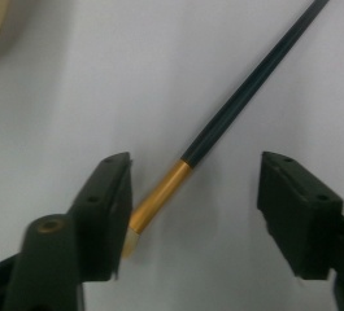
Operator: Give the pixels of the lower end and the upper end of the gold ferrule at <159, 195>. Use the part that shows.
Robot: <132, 228> and <186, 163>
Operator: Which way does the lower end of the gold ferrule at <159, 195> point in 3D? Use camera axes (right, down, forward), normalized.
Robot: x=-0.64, y=0.76, z=-0.11
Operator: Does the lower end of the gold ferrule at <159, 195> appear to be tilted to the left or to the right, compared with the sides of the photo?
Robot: To the left.
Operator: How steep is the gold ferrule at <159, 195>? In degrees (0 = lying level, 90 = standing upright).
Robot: 2 degrees.
